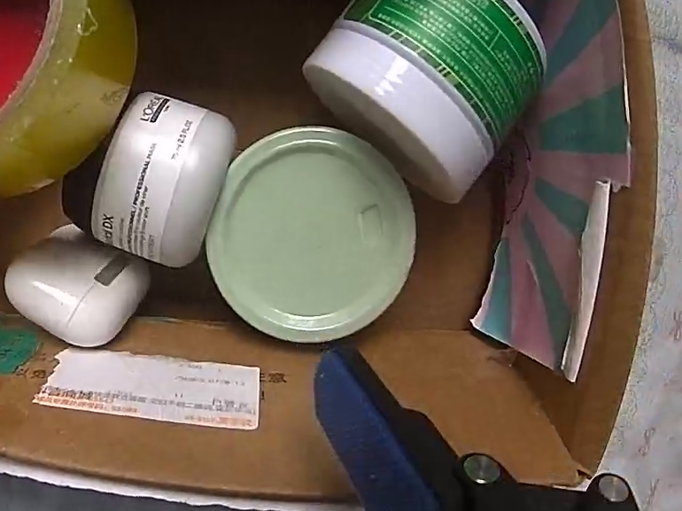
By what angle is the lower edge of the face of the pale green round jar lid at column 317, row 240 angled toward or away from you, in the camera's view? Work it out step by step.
Normal (right, down, forward): (0.08, 0.16, -0.98)
Result: 7 deg away.
